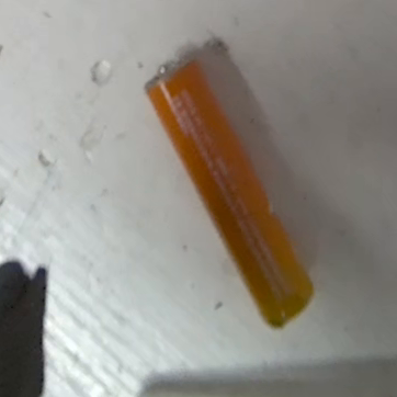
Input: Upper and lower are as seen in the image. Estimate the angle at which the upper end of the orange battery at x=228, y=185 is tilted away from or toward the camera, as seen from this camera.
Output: toward the camera by 11 degrees
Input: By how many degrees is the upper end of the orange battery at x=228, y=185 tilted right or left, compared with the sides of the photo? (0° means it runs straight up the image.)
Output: left by 27 degrees
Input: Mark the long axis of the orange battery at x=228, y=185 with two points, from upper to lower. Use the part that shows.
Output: x=167, y=67 and x=295, y=316
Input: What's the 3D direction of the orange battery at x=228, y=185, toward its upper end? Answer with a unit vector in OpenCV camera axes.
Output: (-0.50, -0.85, -0.18)
